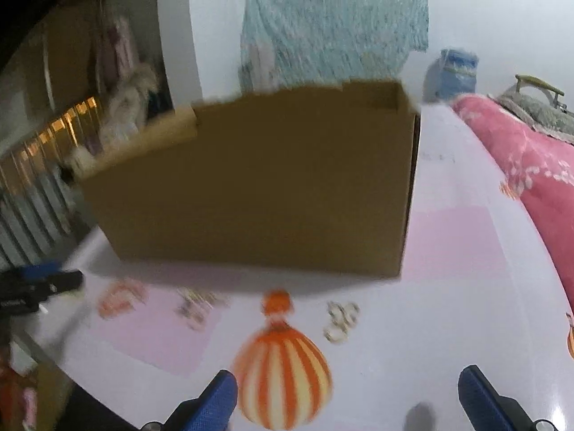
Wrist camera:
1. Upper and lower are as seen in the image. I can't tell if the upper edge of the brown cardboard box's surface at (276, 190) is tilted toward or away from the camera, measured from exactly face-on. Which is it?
Toward.
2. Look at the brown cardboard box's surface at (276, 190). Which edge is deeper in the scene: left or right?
Left.
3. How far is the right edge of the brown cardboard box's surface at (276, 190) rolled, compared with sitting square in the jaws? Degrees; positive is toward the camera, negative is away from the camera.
9
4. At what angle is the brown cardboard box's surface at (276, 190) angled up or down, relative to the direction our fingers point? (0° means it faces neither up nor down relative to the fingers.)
Down by 38 deg.
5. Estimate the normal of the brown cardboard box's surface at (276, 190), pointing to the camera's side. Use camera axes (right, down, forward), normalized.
(-0.30, 0.59, -0.75)
